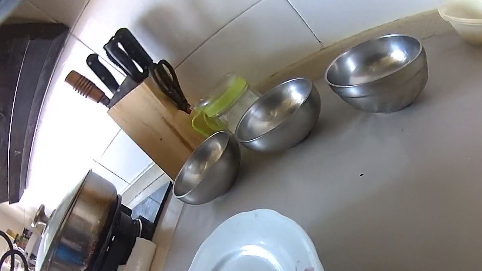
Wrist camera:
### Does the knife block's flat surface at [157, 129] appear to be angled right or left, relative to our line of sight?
Left.

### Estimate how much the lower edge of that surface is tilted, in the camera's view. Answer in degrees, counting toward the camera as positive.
-38

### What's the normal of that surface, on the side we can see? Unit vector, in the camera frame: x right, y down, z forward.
x=-0.14, y=0.60, z=-0.79

